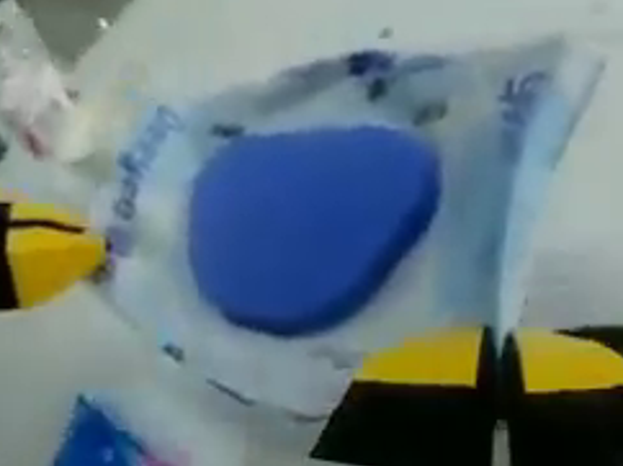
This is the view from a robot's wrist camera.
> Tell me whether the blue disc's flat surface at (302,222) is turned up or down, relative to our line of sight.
Up
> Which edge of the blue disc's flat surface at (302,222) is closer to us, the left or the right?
Right
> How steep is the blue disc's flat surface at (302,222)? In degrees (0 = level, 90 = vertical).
11 degrees
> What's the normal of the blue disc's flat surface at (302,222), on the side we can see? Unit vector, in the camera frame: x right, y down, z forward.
[-0.61, -0.41, -0.68]
